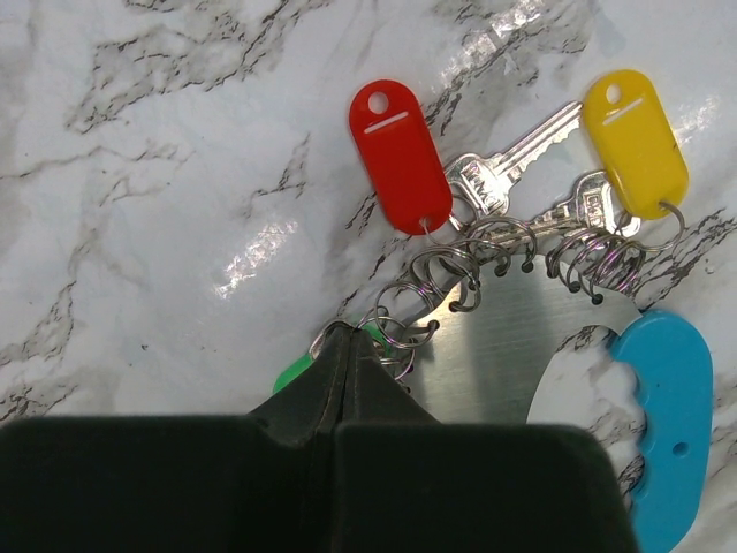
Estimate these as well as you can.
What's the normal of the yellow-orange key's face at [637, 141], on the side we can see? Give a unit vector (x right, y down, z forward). [-0.02, 0.27, -0.96]
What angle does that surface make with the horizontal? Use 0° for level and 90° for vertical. 2°
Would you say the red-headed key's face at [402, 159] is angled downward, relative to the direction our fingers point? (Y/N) N
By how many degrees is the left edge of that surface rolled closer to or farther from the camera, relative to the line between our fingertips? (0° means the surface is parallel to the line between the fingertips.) farther by 1°
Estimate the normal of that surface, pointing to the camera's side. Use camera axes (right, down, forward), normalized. [-0.02, 0.28, -0.96]
